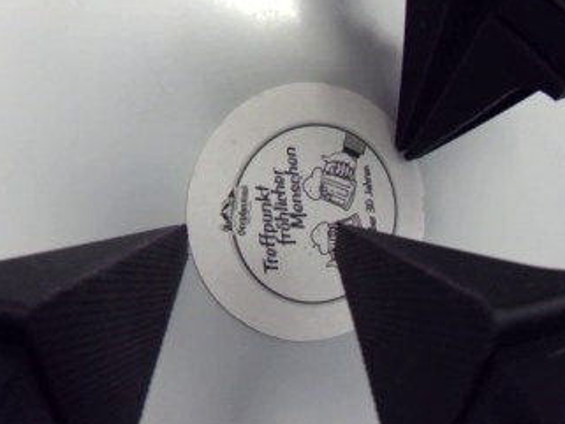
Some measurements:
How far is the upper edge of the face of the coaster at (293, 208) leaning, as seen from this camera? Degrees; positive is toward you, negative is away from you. 1
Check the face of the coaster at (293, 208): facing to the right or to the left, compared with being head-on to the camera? right
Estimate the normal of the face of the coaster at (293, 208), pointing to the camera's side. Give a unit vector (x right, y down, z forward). (0.33, 0.03, -0.94)
